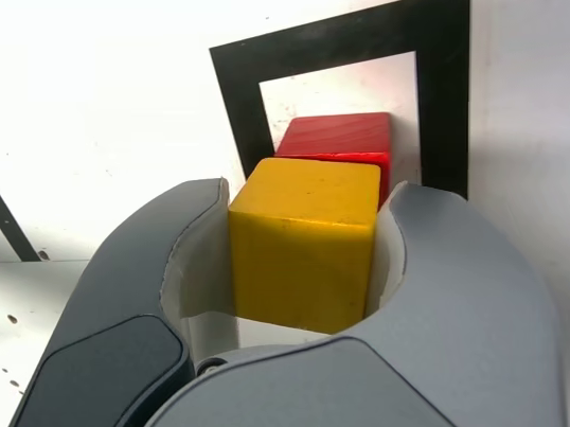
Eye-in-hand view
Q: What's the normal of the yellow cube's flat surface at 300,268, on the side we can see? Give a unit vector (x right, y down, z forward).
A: x=-0.20, y=0.44, z=-0.87
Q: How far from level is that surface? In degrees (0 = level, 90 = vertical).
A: 6 deg
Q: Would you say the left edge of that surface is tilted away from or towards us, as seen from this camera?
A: Away
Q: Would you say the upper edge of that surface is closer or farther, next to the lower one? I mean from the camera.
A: Closer
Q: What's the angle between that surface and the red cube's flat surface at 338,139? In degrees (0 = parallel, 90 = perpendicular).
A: 84 deg
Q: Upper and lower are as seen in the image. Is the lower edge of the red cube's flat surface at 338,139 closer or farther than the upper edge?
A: Closer
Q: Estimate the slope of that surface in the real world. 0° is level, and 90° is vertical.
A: 90 deg
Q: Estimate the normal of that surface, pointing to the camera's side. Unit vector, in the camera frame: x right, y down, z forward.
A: x=-0.09, y=-0.85, z=-0.52
